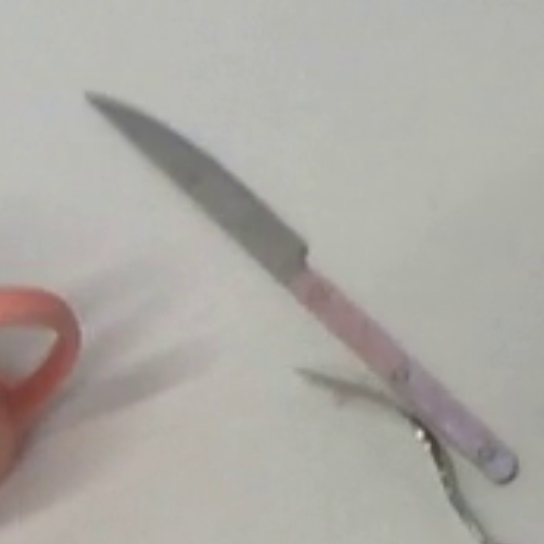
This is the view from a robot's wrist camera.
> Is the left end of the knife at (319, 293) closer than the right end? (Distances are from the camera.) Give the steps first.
Ends: left (103, 83); right (511, 479)
Axis, right to left (right, down, forward): (-0.61, -0.63, 0.48)
Result: Nope.
